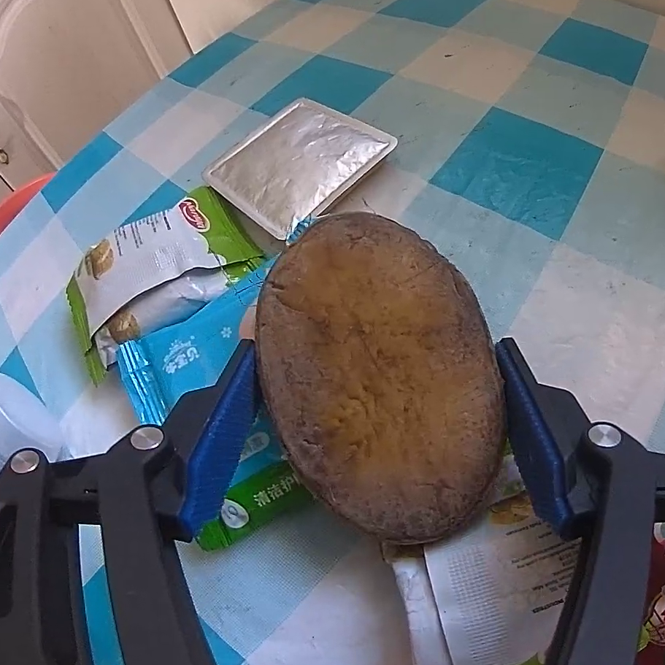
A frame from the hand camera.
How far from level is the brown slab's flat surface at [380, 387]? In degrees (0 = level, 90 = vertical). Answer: 10°
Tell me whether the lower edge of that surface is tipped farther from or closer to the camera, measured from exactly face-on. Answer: closer
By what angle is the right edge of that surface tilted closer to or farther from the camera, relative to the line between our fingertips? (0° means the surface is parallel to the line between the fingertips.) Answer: 3° closer
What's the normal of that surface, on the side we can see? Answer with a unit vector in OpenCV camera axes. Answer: [-0.16, -0.27, -0.95]
